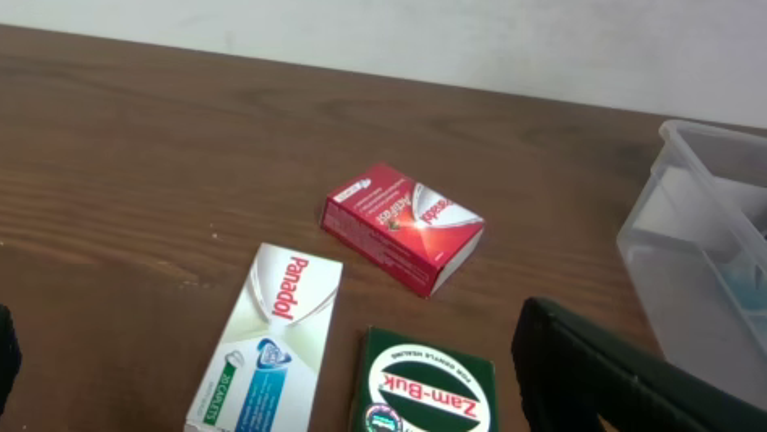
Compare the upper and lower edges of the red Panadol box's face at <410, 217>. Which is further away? upper
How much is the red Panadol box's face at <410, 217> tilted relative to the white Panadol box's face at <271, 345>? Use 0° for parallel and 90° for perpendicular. 2 degrees
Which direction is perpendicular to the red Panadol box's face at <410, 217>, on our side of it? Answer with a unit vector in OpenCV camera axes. x=0.24, y=-0.75, z=-0.62
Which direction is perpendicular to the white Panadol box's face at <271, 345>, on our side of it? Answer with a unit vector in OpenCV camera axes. x=0.23, y=-0.77, z=-0.60
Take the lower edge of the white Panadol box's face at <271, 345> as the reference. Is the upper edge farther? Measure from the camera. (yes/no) yes
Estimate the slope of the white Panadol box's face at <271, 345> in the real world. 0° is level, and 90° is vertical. 1 degree
